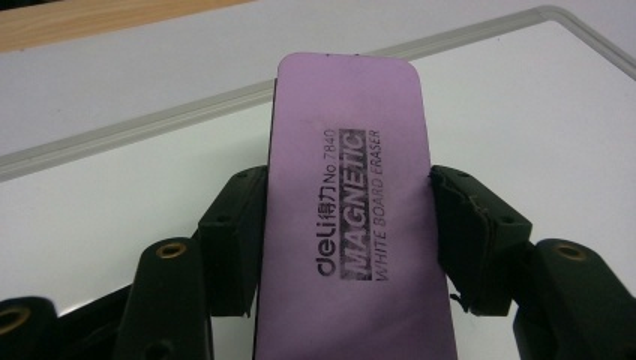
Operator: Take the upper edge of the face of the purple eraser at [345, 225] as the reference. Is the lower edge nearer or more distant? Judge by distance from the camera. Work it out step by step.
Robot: Normal (right, down, forward): x=0.08, y=-0.36, z=-0.93
Result: nearer
